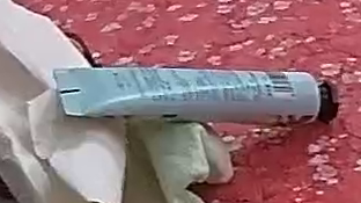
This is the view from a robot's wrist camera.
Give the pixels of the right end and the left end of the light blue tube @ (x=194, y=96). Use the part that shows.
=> (x=337, y=102) and (x=51, y=92)
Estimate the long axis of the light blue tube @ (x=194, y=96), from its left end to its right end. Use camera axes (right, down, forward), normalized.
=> x=0.96, y=0.04, z=0.29
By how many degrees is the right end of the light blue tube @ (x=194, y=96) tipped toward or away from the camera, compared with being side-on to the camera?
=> 18 degrees away from the camera
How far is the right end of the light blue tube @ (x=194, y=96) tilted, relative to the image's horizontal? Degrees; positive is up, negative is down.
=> -2
